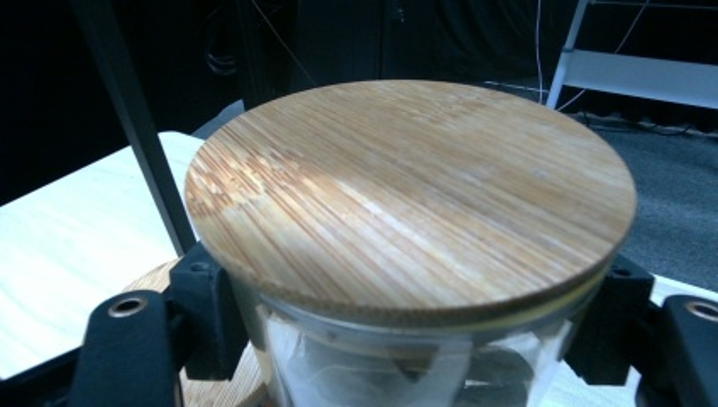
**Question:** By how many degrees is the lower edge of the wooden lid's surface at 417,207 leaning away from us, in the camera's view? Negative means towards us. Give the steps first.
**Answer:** Normal (right, down, forward): (-0.04, -0.78, -0.62)
Result: -51

